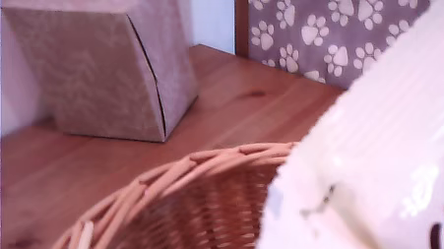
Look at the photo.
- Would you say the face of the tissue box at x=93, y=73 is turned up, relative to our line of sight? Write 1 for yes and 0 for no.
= 0
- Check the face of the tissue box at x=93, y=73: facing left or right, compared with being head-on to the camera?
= Left
